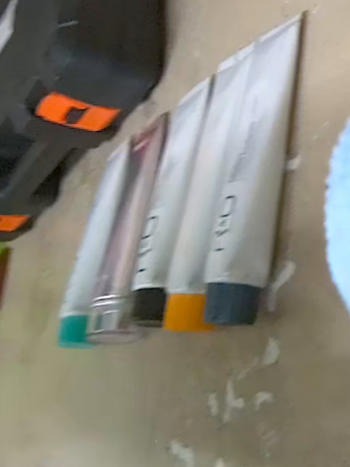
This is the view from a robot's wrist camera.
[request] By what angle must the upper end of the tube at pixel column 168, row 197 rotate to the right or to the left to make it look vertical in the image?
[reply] Turn it left by 14 degrees.
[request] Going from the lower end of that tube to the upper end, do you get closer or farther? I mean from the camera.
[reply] Farther.
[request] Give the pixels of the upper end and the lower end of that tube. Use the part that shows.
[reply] column 197, row 77 and column 137, row 326
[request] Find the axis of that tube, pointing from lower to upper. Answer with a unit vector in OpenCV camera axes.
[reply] x=0.18, y=-0.93, z=0.31
